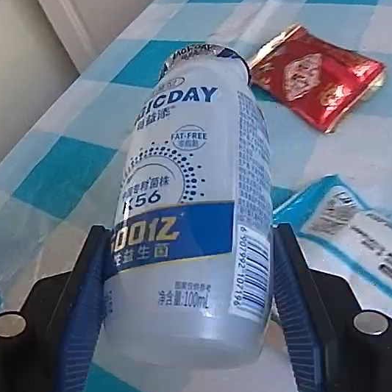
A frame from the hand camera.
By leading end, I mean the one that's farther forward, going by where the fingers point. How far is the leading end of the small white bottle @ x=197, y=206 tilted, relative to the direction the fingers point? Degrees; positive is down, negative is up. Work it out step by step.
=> Ends: upper x=208, y=43; lower x=186, y=367
Axis, lower to upper (right, down, forward): [0.06, -0.86, 0.51]
Fingers: [0.00, -0.40, 0.91]
Result: -35
